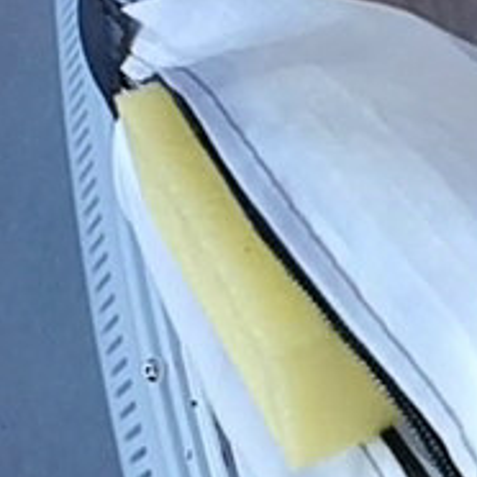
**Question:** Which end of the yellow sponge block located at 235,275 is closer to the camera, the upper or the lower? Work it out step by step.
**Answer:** Ends: lower 353,451; upper 124,93
Axis, upper to lower (right, down, forward): x=0.43, y=0.65, z=-0.62
Result: the lower end

